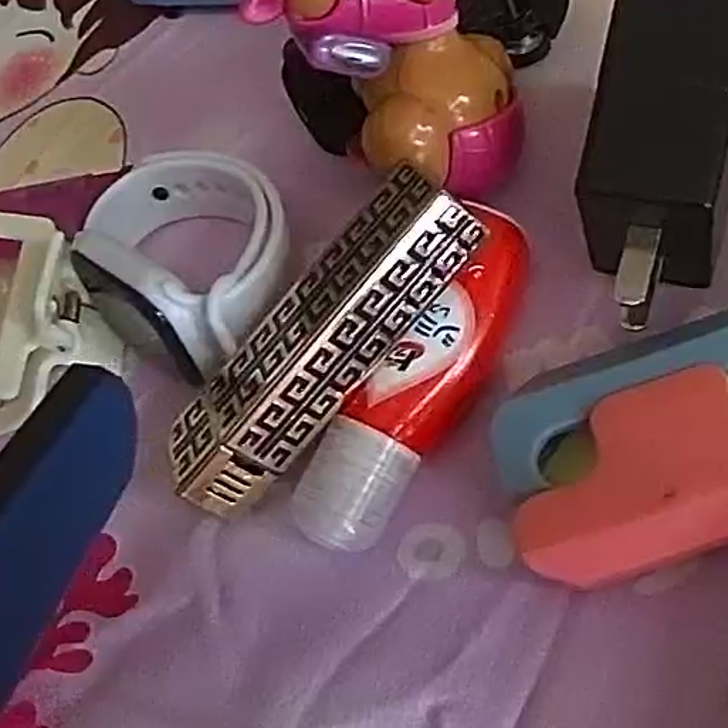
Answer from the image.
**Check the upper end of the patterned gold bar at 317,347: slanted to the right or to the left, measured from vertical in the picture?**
to the right

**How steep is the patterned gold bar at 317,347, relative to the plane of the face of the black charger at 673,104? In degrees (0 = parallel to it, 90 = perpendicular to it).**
12°

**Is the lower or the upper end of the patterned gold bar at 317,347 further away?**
the lower end

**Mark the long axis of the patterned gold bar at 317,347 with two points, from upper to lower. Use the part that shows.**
445,192 and 189,501

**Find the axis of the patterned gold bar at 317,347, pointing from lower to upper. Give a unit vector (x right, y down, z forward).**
x=0.62, y=-0.75, z=-0.23

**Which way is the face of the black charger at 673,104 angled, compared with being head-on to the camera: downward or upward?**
upward

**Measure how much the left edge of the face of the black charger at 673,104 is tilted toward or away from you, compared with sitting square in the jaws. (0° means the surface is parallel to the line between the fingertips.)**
away from me by 11°

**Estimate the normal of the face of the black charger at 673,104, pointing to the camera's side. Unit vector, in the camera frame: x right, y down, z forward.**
x=-0.32, y=-0.27, z=-0.91

